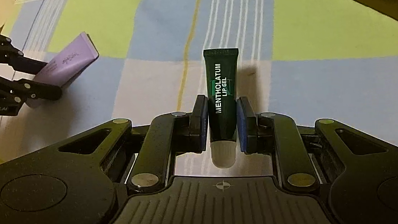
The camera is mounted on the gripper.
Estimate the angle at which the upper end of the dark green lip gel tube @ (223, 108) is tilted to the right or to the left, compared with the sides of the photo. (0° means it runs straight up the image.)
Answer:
Left by 1 degree
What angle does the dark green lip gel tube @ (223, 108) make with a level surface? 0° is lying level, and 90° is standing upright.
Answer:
17 degrees
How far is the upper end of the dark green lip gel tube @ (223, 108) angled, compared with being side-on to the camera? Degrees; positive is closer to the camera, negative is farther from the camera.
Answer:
6
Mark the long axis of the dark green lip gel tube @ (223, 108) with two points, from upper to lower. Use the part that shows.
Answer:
(221, 48) and (224, 168)
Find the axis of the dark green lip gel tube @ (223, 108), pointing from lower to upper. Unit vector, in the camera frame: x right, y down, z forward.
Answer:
x=-0.02, y=-0.99, z=-0.10
